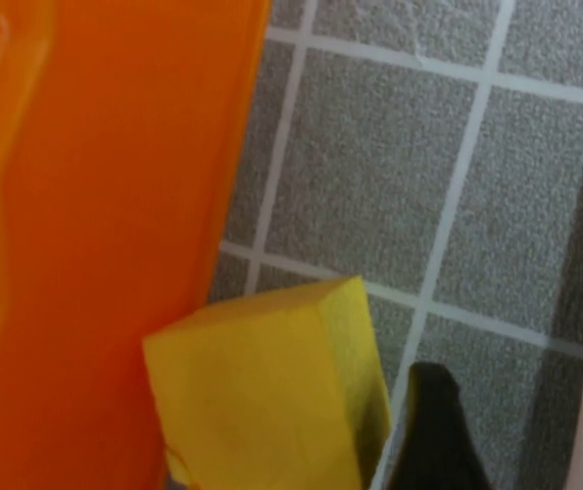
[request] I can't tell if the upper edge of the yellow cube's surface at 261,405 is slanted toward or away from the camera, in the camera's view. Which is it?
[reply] Toward the camera.
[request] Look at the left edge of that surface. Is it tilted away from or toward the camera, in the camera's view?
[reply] Away from the camera.
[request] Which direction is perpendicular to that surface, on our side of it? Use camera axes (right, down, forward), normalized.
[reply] [-0.27, 0.09, -0.96]
